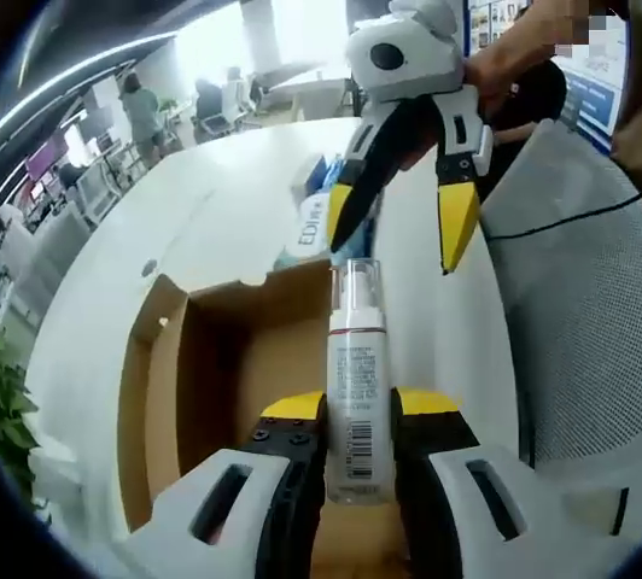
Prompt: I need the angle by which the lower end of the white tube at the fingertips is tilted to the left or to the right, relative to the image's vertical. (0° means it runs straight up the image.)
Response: To the right by 1 degree.

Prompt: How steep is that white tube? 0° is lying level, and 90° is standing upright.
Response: 3 degrees.

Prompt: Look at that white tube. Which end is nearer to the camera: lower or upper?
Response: The lower end.

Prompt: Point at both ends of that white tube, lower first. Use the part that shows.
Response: (x=359, y=504) and (x=355, y=259)

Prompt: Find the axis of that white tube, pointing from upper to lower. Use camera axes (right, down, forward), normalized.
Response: (-0.06, 0.84, -0.54)

